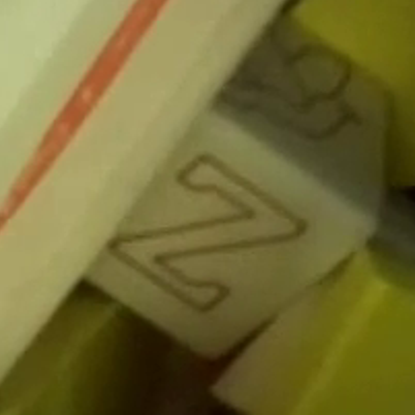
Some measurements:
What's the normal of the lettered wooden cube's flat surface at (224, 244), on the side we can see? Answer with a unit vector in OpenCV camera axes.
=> (0.04, 0.49, -0.87)
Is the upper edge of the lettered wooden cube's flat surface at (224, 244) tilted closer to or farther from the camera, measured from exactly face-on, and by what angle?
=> Closer to the camera by 31°
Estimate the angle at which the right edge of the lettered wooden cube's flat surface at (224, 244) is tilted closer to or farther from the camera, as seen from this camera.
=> Farther from the camera by 3°
